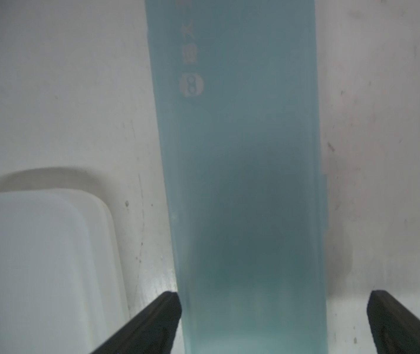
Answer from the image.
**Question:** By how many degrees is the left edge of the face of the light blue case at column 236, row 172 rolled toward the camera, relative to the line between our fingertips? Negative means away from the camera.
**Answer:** 1

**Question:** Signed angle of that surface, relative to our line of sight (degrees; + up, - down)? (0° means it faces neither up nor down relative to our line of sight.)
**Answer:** -4

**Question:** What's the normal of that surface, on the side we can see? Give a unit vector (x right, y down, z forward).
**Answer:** [-0.21, 0.09, -0.97]

